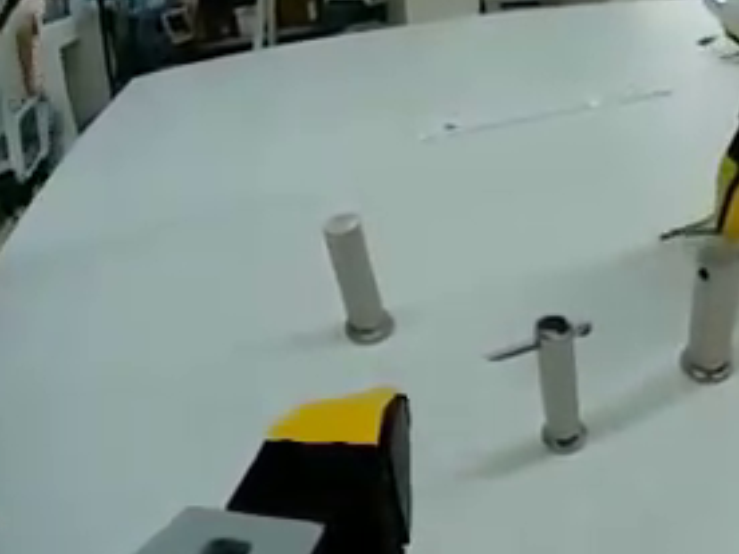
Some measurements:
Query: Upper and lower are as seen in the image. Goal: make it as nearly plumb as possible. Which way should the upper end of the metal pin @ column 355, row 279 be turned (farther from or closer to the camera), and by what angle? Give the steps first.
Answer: Ends: upper column 339, row 215; lower column 374, row 342
Axis, lower to upper (right, down, forward): x=-0.21, y=-0.82, z=-0.53
Up: x=-0.20, y=-0.81, z=-0.55
Result: turn it closer to the camera by 1 degree
